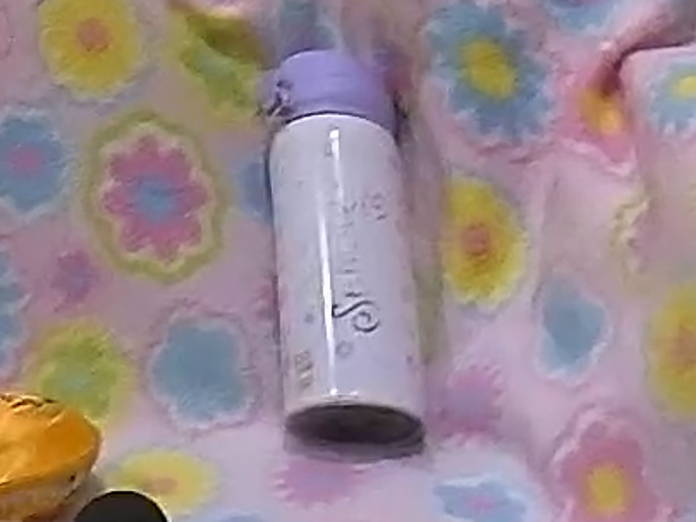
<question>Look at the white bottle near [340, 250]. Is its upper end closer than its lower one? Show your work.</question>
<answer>Ends: upper [319, 50]; lower [351, 452]
Axis, lower to upper (right, down, forward): (-0.03, -0.88, 0.48)
Result: No</answer>
